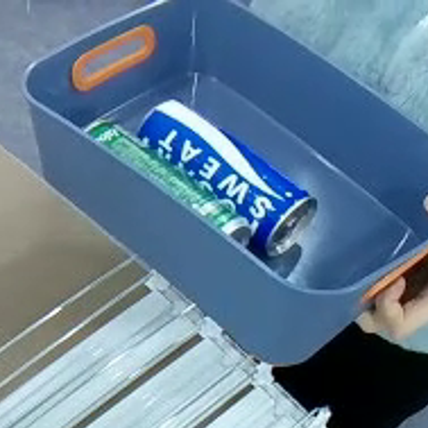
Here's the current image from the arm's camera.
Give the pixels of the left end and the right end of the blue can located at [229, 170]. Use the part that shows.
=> [151, 111] and [305, 233]
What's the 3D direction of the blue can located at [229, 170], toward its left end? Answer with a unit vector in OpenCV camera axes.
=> [-0.71, -0.61, 0.36]
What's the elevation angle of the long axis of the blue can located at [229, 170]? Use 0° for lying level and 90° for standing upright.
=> 2°.
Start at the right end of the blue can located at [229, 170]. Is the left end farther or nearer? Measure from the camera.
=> Farther.
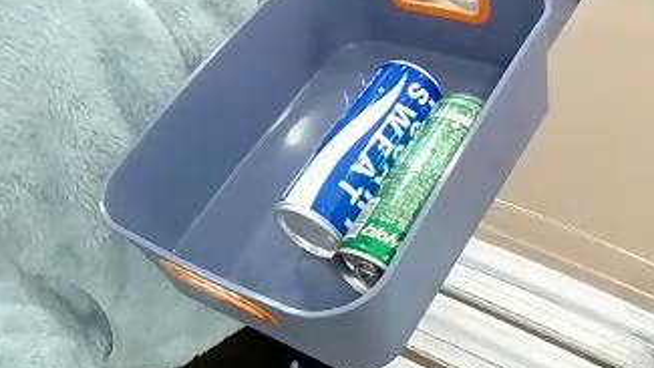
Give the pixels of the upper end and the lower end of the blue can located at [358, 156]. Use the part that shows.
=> [421, 69] and [296, 243]
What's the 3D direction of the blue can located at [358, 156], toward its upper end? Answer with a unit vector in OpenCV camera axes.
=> [0.52, -0.73, 0.44]
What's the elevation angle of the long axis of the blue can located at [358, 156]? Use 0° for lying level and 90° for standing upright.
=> 0°.
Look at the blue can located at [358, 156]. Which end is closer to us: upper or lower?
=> The lower end.
